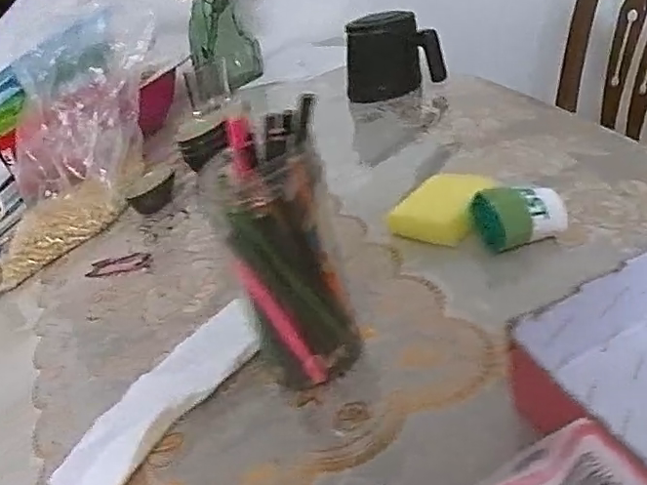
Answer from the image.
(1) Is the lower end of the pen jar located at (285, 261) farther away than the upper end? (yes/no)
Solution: Yes.
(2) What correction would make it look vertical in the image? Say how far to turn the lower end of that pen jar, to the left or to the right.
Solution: Turn it 17° to the left.
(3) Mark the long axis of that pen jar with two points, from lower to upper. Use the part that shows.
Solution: (327, 381) and (253, 140)
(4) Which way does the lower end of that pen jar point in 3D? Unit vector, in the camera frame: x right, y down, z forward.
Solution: (0.27, 0.86, 0.44)
